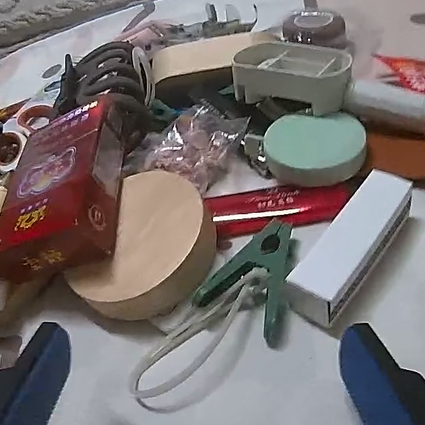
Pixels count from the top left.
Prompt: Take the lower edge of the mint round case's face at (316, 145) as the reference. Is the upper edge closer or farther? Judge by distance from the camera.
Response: farther

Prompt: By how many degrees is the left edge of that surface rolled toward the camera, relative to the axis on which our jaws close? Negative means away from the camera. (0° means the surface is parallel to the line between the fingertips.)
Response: -14

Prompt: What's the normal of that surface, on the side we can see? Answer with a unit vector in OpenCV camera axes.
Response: (-0.23, -0.66, -0.72)

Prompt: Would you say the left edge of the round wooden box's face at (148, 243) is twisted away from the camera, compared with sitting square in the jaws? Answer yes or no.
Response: yes

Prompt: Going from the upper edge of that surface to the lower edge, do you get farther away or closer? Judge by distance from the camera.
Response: closer

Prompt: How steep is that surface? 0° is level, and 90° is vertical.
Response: 6°

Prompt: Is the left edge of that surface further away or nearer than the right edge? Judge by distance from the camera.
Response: further away

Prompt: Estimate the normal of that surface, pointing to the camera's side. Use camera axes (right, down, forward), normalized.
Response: (-0.32, -0.60, -0.73)

